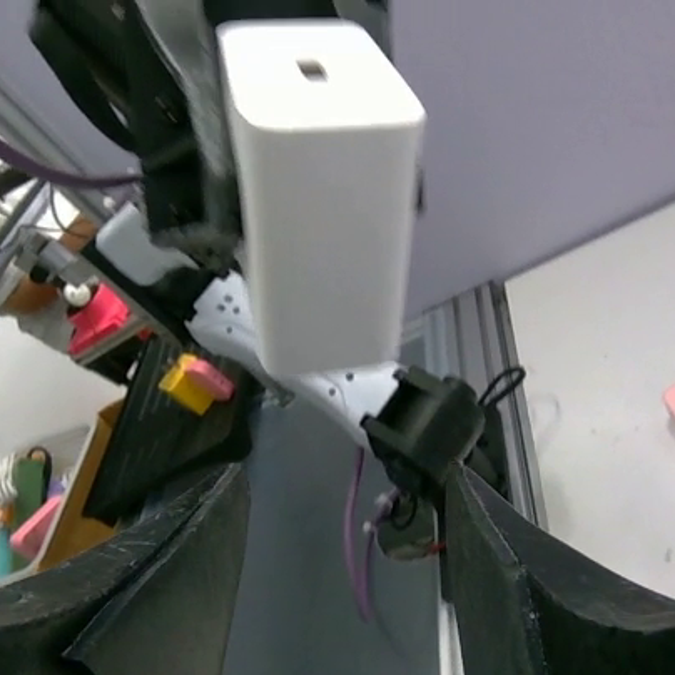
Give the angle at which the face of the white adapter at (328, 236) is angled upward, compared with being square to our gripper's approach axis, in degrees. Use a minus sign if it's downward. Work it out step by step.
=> Normal (right, down, forward): x=0.13, y=0.65, z=-0.75
Fingers: x=0.04, y=-0.71, z=0.71
Result: 3
